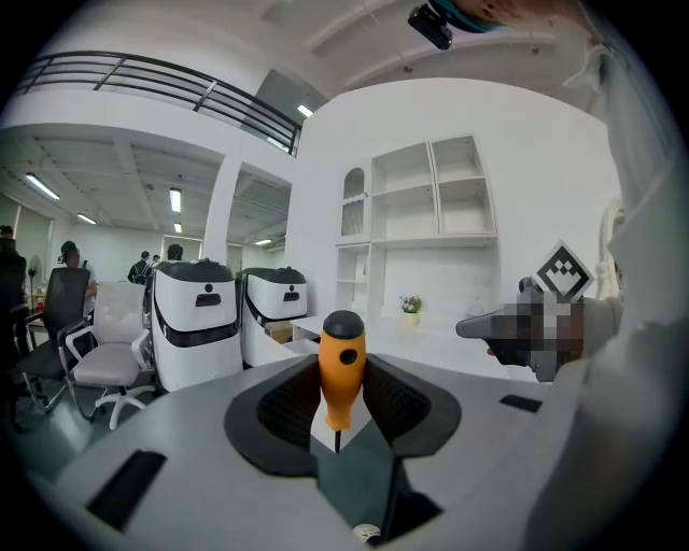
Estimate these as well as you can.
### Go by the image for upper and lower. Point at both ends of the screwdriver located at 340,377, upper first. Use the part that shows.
344,310 and 335,452

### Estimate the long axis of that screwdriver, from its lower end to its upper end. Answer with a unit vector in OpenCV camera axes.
x=0.05, y=-0.97, z=-0.23

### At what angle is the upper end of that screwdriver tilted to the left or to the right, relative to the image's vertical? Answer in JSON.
{"direction": "right", "degrees": 4}

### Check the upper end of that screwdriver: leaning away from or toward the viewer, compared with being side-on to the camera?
toward

